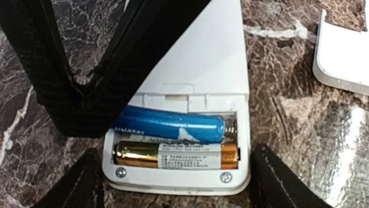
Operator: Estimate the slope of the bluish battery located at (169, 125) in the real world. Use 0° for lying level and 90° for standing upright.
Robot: 5 degrees
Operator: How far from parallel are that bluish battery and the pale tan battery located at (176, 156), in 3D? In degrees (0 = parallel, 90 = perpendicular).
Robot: 8 degrees
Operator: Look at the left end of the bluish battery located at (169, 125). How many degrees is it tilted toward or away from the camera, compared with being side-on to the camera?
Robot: away by 5 degrees
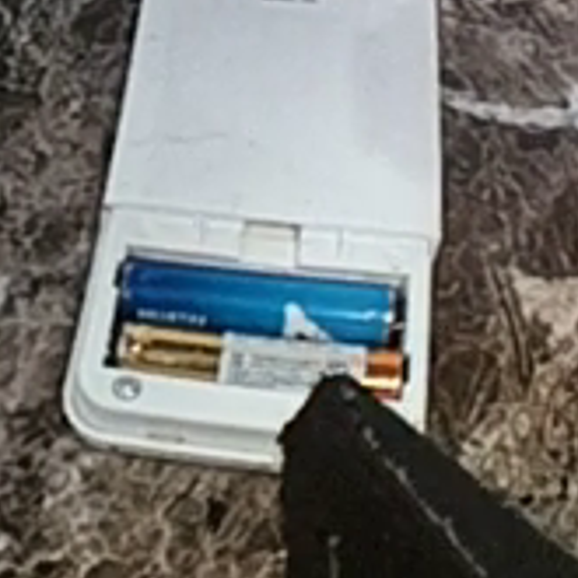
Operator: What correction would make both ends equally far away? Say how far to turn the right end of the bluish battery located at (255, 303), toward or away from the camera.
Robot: turn it toward the camera by 3 degrees
